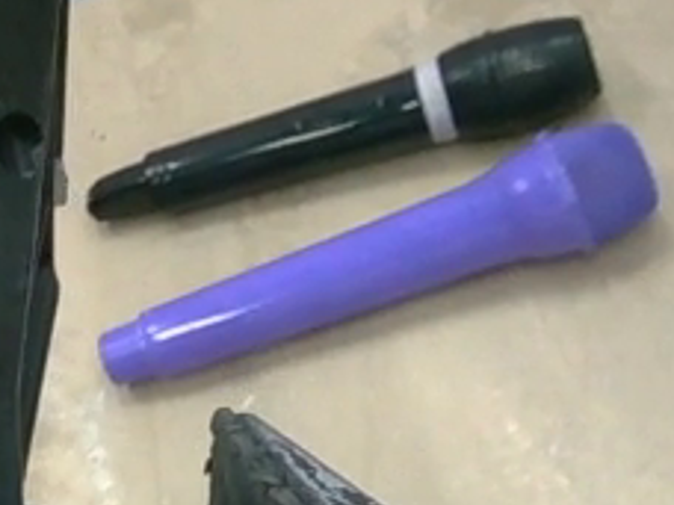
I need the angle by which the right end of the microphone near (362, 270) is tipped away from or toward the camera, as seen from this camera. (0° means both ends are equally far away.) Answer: Toward the camera by 8 degrees.
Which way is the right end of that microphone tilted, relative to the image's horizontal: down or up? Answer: Up.
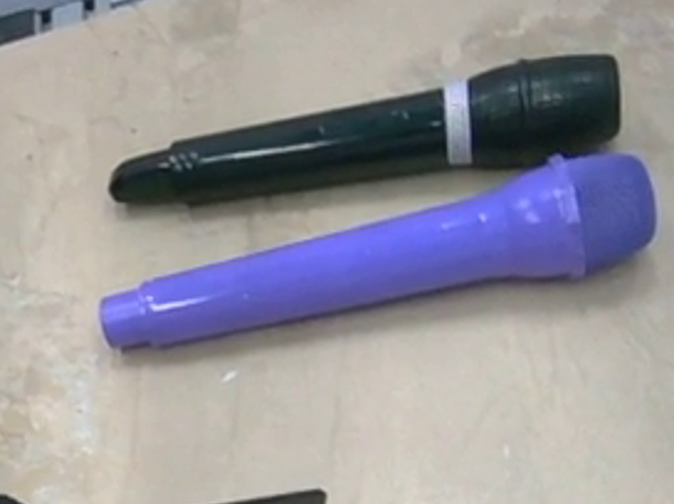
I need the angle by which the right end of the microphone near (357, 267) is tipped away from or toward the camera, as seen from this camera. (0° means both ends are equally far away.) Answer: Toward the camera by 5 degrees.
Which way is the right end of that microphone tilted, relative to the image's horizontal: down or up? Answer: Up.
